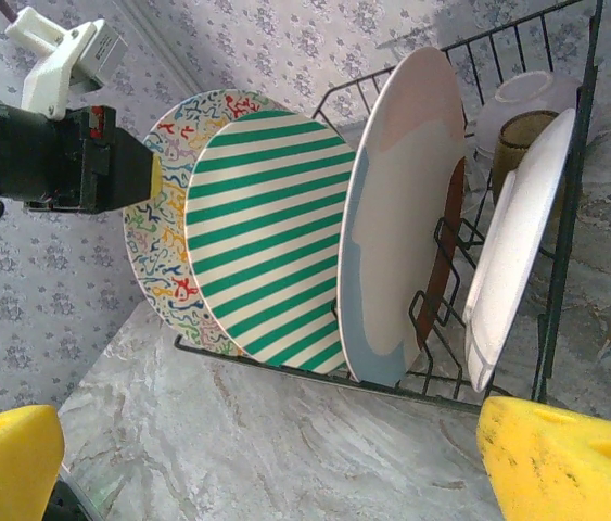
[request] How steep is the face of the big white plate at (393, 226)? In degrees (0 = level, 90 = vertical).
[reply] 76 degrees
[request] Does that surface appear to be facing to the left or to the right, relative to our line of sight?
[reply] to the right
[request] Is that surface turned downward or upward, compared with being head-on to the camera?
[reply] downward
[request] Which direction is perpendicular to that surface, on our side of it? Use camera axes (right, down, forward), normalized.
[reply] (0.84, 0.17, -0.51)
